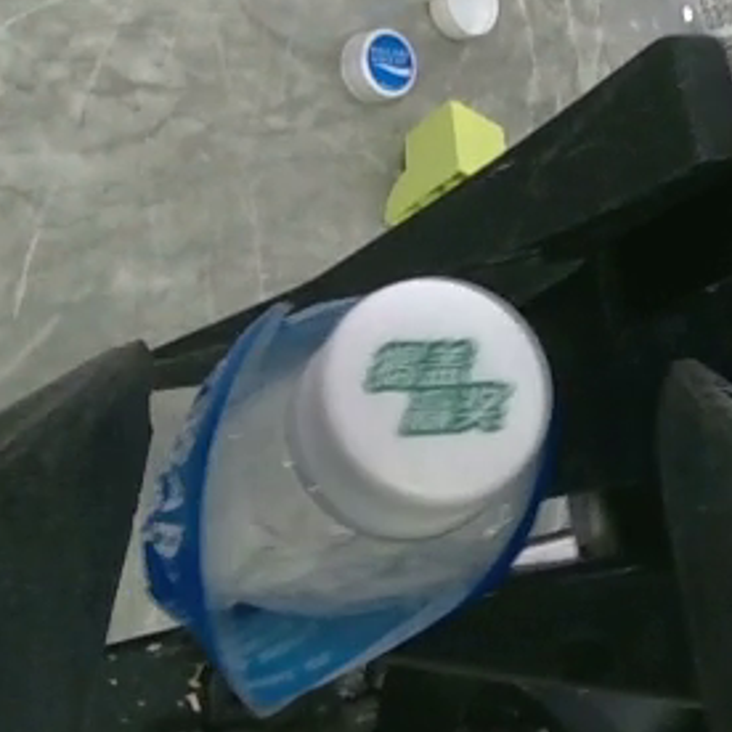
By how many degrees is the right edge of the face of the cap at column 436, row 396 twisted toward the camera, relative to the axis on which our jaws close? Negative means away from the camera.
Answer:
-14
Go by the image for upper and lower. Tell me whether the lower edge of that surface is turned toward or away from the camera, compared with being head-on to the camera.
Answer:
toward
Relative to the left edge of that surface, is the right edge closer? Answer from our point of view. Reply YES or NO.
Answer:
NO
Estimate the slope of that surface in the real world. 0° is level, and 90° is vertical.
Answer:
31 degrees
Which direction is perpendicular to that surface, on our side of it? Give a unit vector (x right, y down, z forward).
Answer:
(0.17, -0.26, -0.95)
